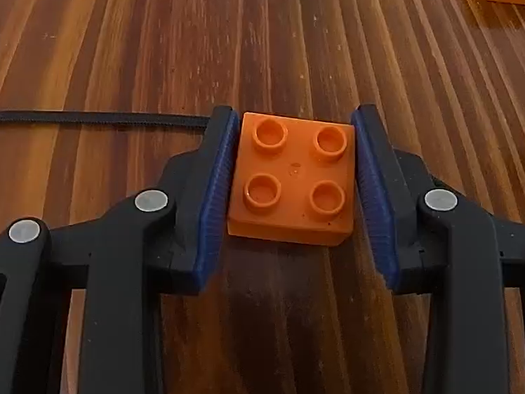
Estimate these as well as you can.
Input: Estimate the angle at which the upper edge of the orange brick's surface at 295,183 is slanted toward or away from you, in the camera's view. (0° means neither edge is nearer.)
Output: 12 degrees away.
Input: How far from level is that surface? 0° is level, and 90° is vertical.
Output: 7 degrees.
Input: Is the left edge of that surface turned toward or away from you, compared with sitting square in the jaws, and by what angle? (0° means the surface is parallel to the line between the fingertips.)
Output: 4 degrees toward.
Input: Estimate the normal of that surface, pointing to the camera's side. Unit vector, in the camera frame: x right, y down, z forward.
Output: x=0.02, y=-0.18, z=-0.98
